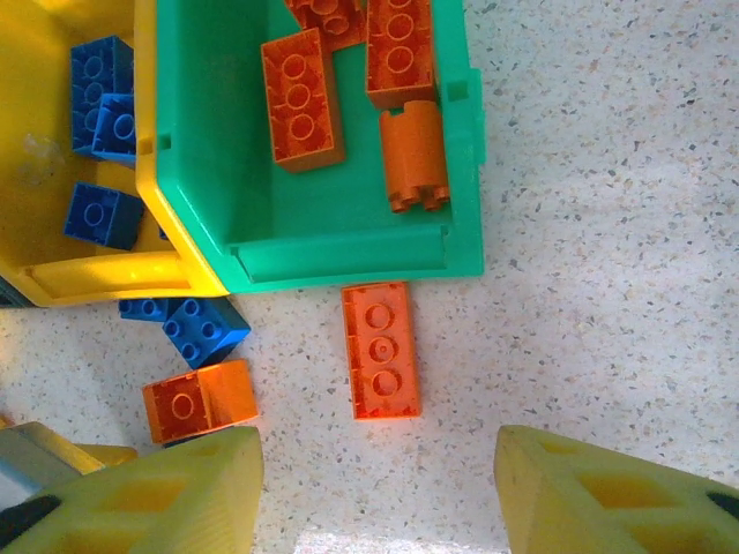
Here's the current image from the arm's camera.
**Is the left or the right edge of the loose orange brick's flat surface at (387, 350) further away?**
the left edge

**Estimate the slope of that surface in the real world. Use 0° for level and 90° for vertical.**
0°

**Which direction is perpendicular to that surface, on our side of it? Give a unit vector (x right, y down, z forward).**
[-0.28, -0.08, -0.96]

